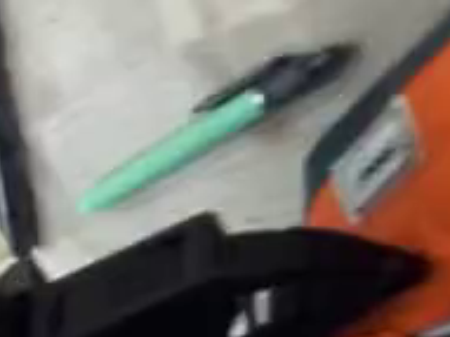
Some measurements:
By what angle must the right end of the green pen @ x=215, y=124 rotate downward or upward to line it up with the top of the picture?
turn it 32 degrees down

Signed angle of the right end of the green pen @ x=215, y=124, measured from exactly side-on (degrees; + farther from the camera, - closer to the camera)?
-43

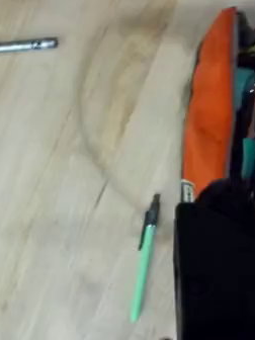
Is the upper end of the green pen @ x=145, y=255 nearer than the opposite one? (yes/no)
yes

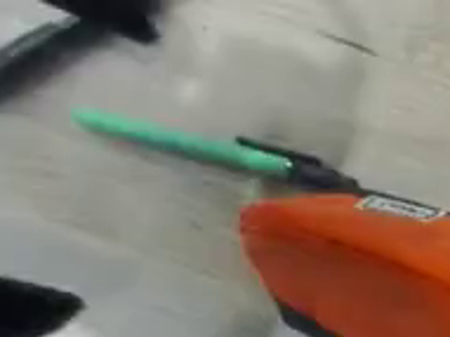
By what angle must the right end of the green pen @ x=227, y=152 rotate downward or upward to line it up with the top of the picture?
turn it 13 degrees up

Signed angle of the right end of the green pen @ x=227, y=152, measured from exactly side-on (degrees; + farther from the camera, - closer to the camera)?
-28

